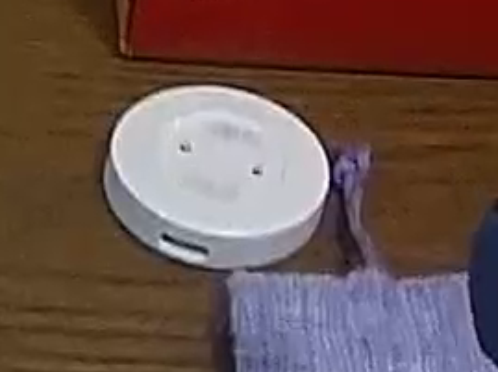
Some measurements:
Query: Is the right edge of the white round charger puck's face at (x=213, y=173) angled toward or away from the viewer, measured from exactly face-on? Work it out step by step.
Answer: Normal (right, down, forward): x=0.19, y=-0.70, z=-0.68
Result: Away from the viewer.
